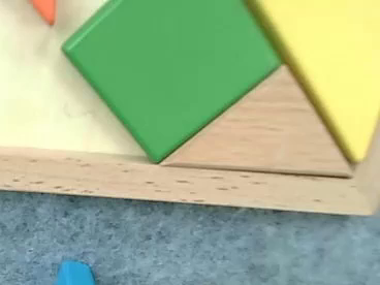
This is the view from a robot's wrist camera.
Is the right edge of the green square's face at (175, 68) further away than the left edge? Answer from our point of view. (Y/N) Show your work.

Normal (right, down, forward): (0.27, 0.23, -0.93)
Result: Y

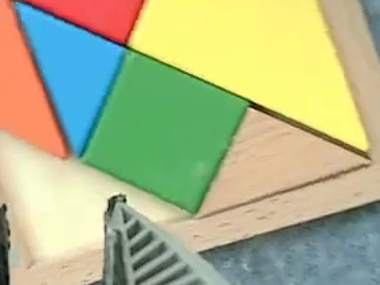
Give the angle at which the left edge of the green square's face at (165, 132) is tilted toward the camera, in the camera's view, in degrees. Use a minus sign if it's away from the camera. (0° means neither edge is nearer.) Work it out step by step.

Normal (right, down, forward): (0.06, 0.18, -0.98)
Result: 1

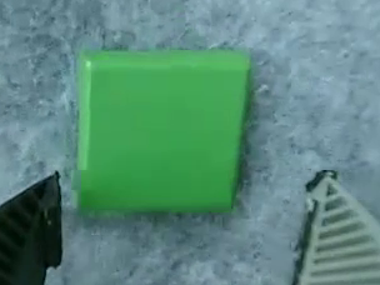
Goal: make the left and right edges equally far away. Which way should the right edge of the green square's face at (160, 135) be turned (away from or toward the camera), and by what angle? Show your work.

Normal (right, down, forward): (0.13, 0.37, -0.92)
Result: Turn it toward the camera by 5°.

